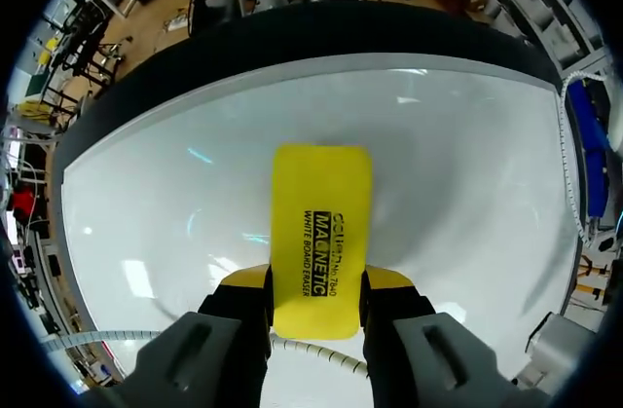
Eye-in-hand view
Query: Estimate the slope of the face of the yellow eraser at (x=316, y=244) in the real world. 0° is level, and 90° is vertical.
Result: 2°
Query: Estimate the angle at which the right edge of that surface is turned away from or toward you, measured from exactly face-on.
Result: away from me by 1°
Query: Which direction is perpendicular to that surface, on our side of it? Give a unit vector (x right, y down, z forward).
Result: [-0.01, 0.05, -1.00]
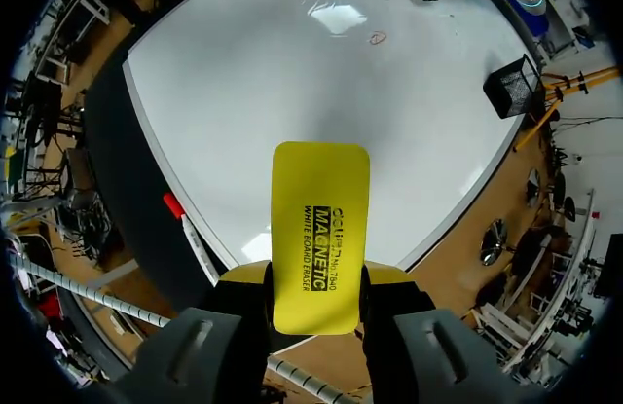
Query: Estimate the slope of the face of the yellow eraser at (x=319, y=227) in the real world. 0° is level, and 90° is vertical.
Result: 11°
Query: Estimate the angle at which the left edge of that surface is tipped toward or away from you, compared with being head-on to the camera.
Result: toward me by 6°
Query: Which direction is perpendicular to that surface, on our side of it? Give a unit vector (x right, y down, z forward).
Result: [0.07, -0.05, -1.00]
